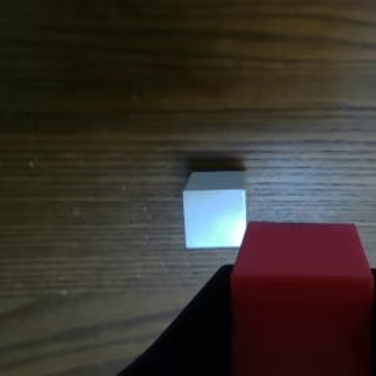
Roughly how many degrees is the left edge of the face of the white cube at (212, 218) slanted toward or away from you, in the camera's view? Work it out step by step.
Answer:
Normal (right, down, forward): [-0.12, 0.18, -0.98]
Result: 4° away
